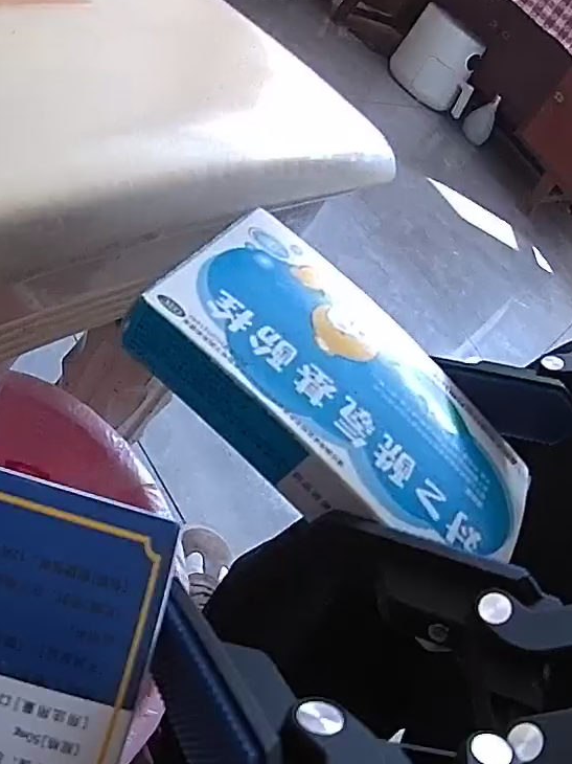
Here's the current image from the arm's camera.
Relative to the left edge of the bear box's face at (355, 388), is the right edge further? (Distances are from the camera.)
Yes.
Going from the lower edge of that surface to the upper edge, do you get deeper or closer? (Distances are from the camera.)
Deeper.
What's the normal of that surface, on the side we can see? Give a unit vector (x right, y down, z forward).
(0.46, -0.56, -0.69)
